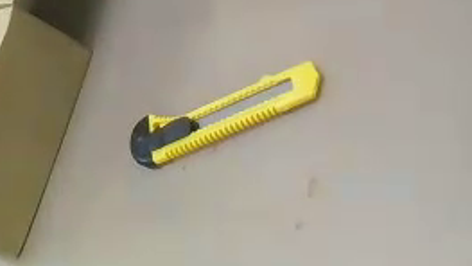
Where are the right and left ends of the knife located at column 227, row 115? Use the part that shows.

column 322, row 76 and column 131, row 155

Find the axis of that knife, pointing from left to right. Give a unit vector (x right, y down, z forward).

(0.86, -0.34, -0.38)

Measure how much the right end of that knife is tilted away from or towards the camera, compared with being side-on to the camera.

23 degrees towards

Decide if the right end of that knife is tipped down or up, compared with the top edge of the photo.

up

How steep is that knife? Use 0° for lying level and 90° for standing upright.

2 degrees

